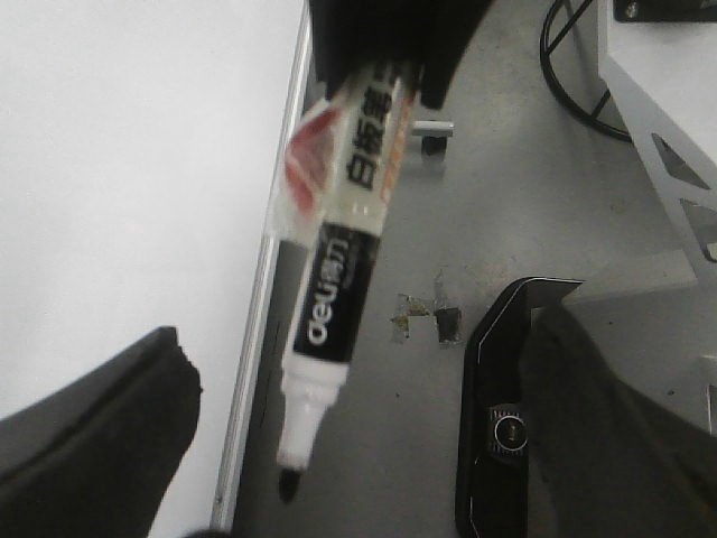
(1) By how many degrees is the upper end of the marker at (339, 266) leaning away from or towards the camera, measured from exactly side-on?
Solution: Away by 3°.
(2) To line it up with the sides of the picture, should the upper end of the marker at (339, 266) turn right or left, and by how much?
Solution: Turn it left by 13°.
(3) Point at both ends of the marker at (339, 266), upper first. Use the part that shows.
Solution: (387, 58) and (289, 484)
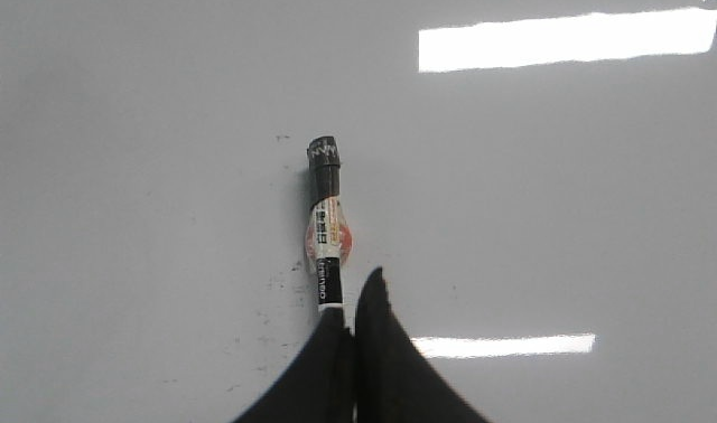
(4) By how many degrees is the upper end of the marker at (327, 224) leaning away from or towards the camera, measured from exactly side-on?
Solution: Away by 16°.
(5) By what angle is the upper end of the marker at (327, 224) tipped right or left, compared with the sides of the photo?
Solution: Left by 2°.
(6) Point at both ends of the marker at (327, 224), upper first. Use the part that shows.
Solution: (323, 137) and (330, 311)
